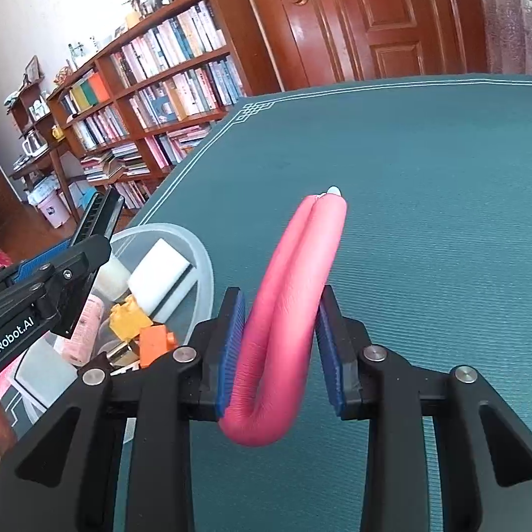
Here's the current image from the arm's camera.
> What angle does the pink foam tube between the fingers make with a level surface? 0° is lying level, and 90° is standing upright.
13 degrees.
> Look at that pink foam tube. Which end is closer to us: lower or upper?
Lower.
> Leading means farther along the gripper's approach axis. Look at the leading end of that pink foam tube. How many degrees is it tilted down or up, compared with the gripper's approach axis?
Up by 46 degrees.
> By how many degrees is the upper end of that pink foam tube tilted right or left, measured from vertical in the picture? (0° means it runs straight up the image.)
Right by 18 degrees.
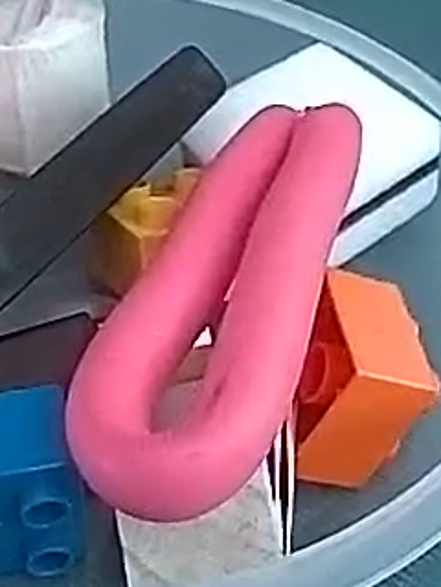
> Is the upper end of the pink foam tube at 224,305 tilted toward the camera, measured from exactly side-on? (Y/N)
N
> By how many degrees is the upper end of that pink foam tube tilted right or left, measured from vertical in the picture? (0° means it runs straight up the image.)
Right by 23 degrees.
